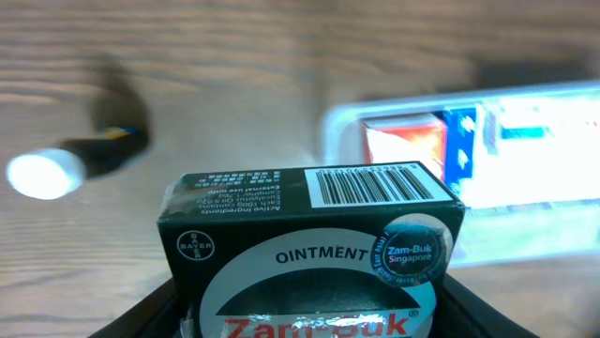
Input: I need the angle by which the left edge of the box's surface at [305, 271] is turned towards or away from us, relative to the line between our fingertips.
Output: 3° towards us
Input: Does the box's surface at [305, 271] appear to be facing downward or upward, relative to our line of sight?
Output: downward
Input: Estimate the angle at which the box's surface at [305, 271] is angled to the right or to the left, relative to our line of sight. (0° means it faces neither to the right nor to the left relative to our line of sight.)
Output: 4° to the right
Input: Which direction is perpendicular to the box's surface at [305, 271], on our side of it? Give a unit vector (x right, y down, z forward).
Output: (0.04, 0.36, -0.93)
